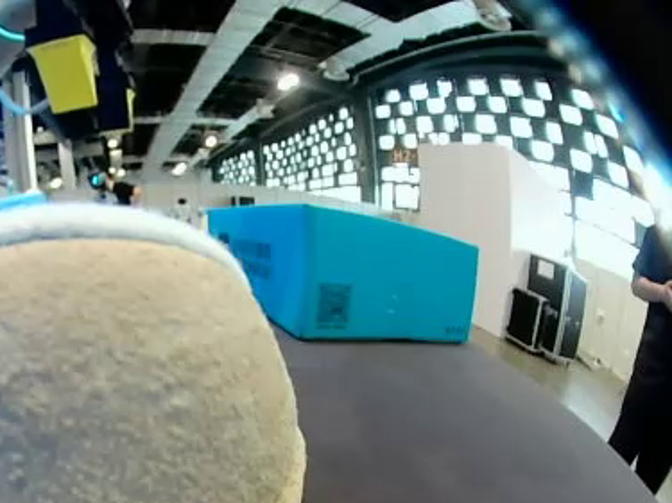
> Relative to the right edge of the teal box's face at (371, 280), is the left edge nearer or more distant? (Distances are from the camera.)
Nearer.
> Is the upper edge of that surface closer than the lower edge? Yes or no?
Yes.
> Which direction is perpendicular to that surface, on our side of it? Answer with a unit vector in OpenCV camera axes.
x=0.56, y=0.11, z=-0.82
